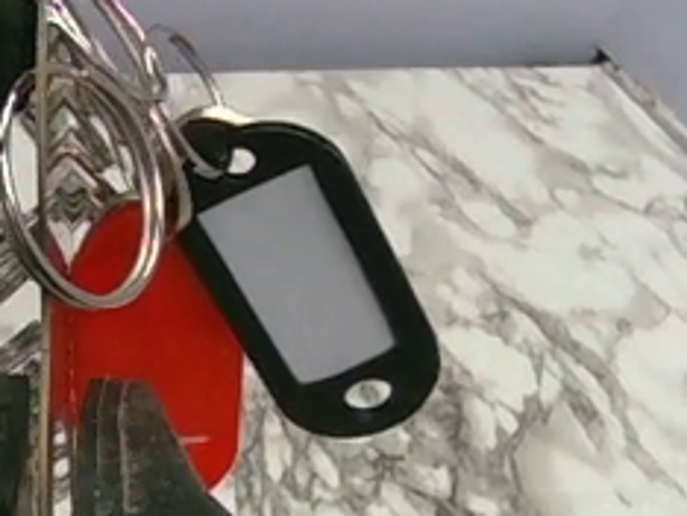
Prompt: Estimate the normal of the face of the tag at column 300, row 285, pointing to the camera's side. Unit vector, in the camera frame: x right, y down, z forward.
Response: (0.43, 0.13, -0.89)

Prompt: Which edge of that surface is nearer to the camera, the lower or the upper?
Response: the upper edge

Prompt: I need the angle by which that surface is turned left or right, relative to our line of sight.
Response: right by 24°

